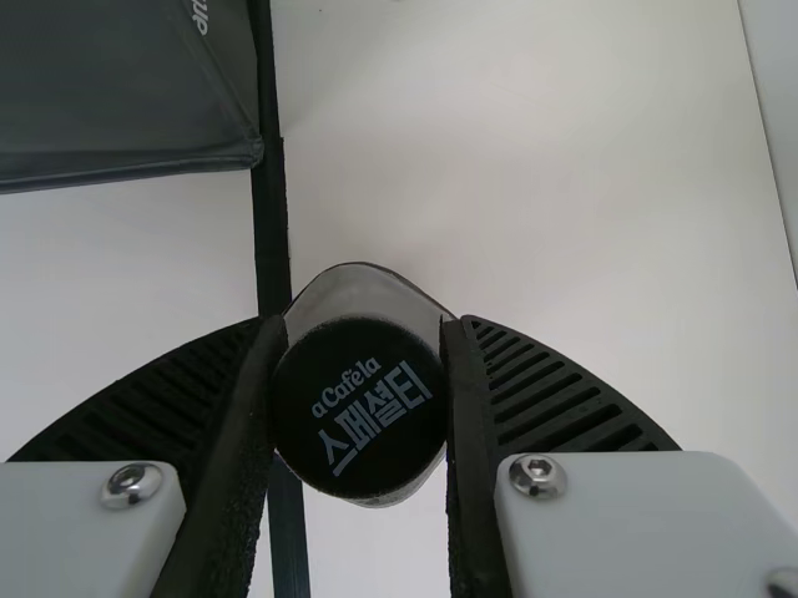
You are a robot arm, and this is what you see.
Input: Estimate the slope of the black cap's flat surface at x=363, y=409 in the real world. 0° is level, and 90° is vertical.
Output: 12°
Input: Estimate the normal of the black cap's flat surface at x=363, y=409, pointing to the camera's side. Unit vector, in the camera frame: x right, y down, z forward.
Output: [-0.04, 0.03, -1.00]
